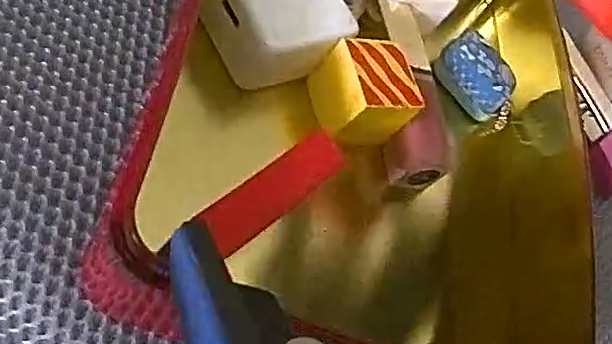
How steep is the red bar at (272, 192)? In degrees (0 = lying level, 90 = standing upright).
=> 0°
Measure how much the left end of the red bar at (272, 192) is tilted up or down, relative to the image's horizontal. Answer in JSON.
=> {"direction": "down", "degrees": 38}
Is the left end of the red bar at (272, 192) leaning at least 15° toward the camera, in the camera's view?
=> yes
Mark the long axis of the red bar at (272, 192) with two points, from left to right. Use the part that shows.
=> (208, 240) and (335, 142)
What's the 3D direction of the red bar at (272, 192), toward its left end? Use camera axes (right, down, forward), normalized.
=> (-0.63, 0.49, -0.60)
